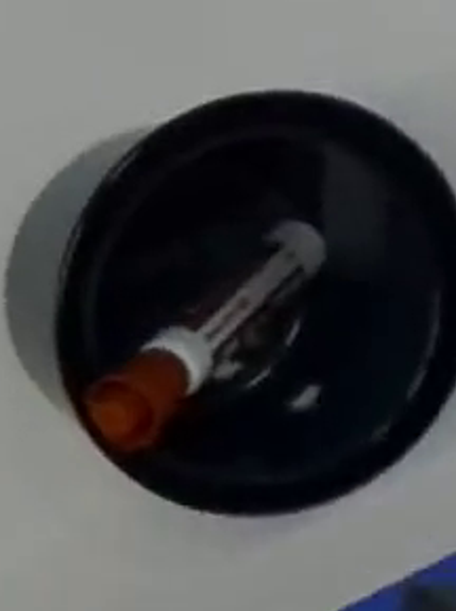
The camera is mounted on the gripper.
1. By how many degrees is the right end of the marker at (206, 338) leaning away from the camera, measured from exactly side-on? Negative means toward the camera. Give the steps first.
Ends: right (320, 233); left (98, 437)
Axis, left to right (right, down, forward): [0.43, -0.41, 0.80]
Result: 53
